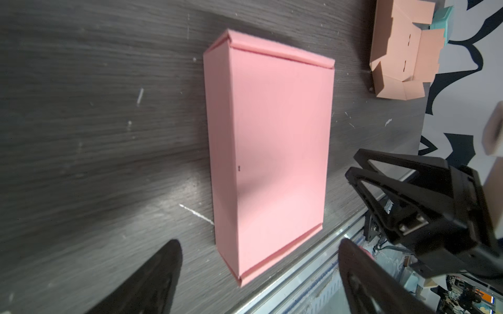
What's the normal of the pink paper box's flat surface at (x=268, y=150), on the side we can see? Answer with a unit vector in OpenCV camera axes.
x=0.56, y=0.20, z=-0.81
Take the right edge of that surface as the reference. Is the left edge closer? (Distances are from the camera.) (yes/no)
Yes
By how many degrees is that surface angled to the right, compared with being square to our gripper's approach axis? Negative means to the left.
36
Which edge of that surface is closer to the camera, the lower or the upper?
Upper
